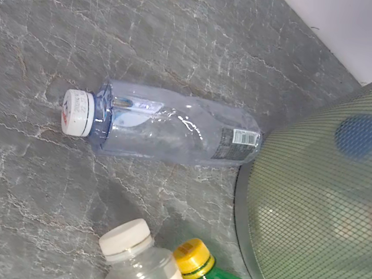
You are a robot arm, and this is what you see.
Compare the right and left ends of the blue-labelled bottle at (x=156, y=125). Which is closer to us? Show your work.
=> Ends: left (x=61, y=110); right (x=261, y=142)
Axis, right to left (right, down, forward): [-0.83, -0.14, -0.53]
Result: The left end.
